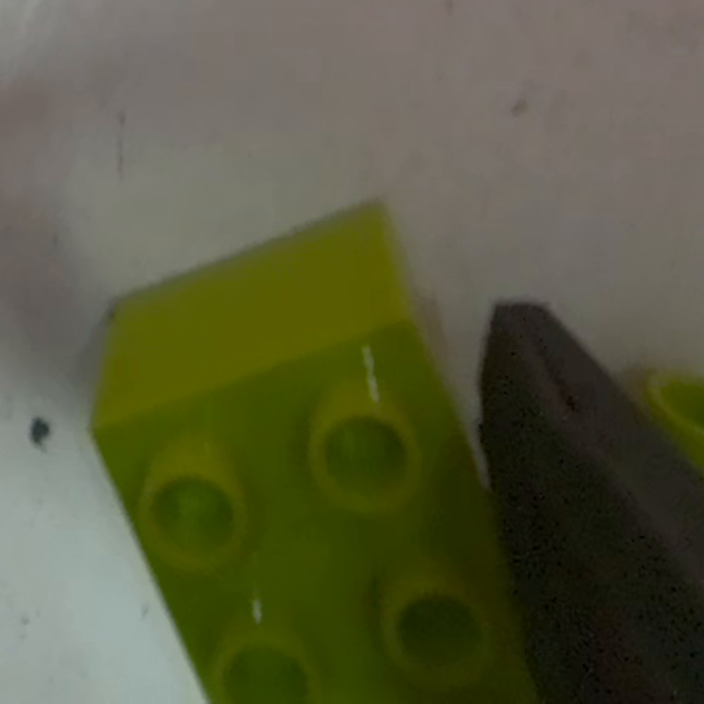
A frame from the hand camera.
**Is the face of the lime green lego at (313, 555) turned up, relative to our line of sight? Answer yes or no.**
no

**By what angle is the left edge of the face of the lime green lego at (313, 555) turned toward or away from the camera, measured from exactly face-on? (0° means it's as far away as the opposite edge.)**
2 degrees toward

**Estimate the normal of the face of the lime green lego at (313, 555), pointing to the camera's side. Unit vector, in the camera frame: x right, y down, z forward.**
(0.07, 0.44, -0.90)

